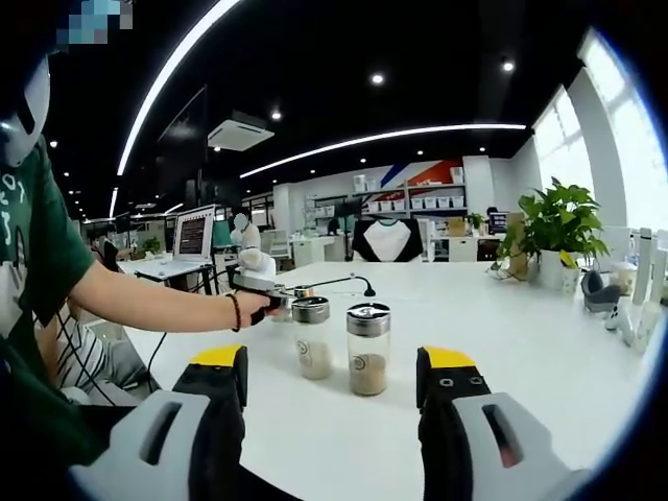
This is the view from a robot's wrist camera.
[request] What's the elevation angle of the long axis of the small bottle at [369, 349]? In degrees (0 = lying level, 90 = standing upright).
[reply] 89°
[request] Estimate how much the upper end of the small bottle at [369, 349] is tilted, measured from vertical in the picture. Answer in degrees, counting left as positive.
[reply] -1
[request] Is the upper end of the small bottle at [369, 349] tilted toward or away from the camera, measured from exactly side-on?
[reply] toward the camera
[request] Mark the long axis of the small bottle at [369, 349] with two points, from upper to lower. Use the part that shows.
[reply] [369, 303] and [368, 395]
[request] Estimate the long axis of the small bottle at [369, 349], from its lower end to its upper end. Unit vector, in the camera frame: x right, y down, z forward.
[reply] x=-0.06, y=-0.99, z=-0.09
